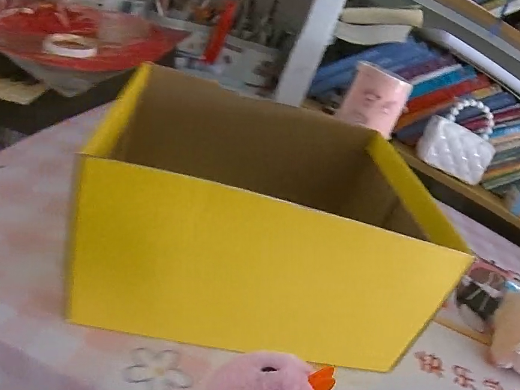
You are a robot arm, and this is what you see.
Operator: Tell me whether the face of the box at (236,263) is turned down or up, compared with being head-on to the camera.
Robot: down
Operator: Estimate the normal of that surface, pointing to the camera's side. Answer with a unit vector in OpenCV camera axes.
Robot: (0.08, 0.50, -0.86)
